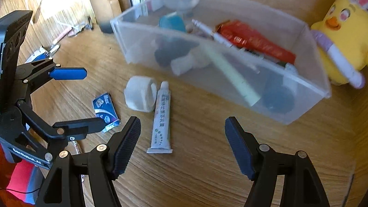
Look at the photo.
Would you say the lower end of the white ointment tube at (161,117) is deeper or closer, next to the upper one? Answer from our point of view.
Closer.
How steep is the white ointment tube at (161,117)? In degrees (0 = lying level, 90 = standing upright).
5°.
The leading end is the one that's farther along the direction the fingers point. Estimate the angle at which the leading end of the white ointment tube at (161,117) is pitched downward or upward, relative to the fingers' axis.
Up by 42°.
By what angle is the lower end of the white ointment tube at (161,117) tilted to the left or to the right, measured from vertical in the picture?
Left by 4°.
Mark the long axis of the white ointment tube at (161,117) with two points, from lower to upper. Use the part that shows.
(160,154) and (164,81)
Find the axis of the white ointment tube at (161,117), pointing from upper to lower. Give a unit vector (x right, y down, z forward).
[0.01, 0.90, -0.43]
